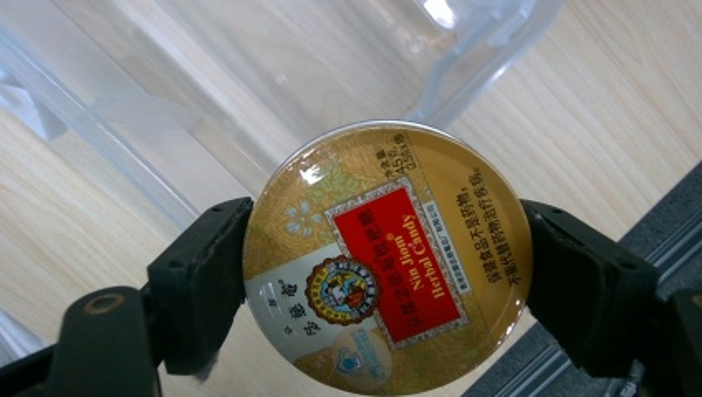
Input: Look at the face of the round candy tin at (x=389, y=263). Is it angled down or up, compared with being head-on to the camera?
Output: Down
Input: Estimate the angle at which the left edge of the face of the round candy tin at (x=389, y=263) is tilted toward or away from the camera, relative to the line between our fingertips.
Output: 1 degree away from the camera
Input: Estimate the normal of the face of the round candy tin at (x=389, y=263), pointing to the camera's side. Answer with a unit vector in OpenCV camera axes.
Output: [-0.02, 0.20, -0.98]
